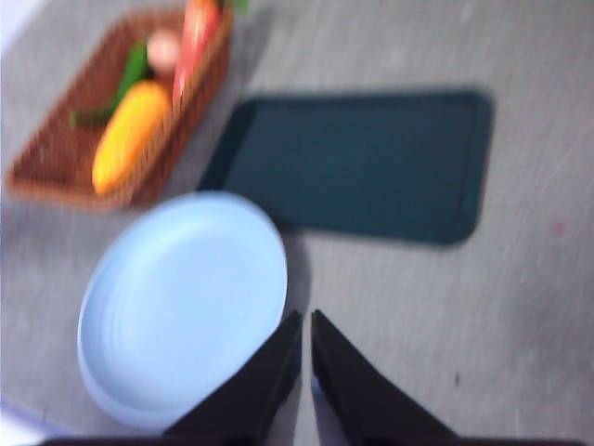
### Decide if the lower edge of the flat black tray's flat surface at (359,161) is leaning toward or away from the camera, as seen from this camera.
toward

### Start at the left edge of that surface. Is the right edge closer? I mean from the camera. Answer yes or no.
yes

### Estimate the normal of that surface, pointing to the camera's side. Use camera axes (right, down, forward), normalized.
x=-0.35, y=-0.46, z=-0.82

